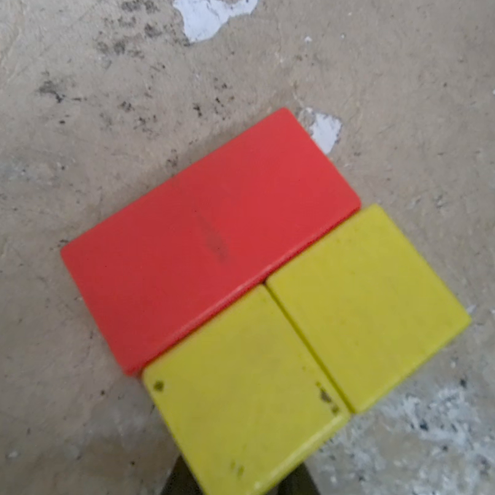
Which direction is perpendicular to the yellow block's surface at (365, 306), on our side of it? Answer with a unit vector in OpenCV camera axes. (0.02, -0.33, -0.94)
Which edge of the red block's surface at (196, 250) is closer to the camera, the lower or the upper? the lower edge
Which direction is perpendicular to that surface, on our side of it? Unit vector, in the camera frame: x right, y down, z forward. (0.03, -0.33, -0.95)
